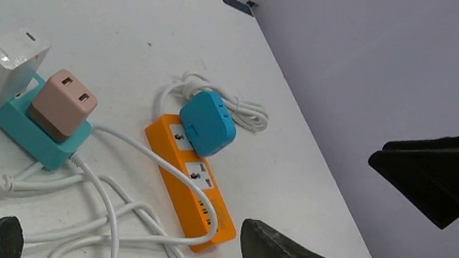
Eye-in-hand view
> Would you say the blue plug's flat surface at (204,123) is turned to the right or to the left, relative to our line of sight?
To the left.
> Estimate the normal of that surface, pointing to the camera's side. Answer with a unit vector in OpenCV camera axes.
(-0.58, 0.04, -0.81)
